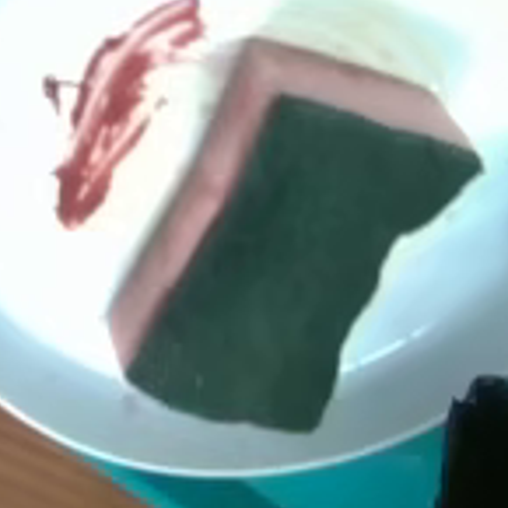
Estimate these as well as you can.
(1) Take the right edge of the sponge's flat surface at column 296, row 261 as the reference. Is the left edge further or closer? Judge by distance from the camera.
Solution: closer
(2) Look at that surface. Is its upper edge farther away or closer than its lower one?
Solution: closer
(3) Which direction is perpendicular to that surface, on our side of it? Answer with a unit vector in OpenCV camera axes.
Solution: x=0.28, y=0.56, z=-0.78
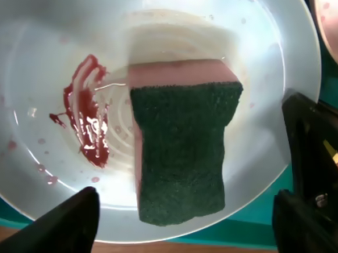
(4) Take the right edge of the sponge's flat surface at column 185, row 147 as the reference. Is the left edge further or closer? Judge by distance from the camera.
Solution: closer
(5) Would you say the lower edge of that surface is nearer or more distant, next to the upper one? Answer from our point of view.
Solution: more distant
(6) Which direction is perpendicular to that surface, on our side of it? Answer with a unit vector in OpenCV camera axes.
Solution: x=0.18, y=0.51, z=-0.84
